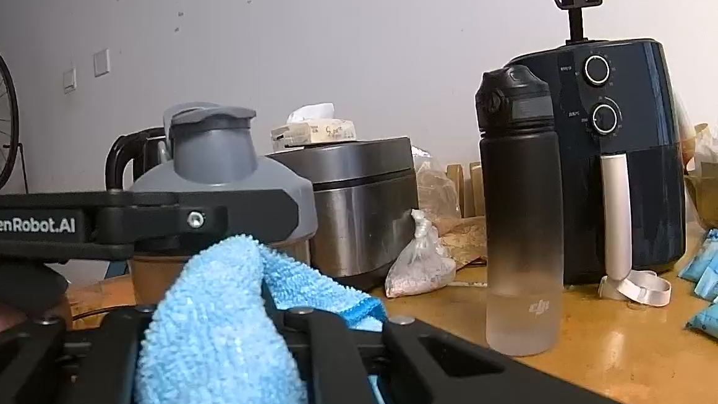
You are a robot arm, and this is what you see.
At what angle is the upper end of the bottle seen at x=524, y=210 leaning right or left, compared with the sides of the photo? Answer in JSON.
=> {"direction": "left", "degrees": 3}
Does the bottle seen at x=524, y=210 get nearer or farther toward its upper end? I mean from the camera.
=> Nearer.
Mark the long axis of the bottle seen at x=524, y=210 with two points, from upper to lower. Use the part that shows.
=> x=508, y=65 and x=521, y=356
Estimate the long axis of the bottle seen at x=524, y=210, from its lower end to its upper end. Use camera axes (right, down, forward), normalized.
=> [-0.10, -0.99, -0.11]
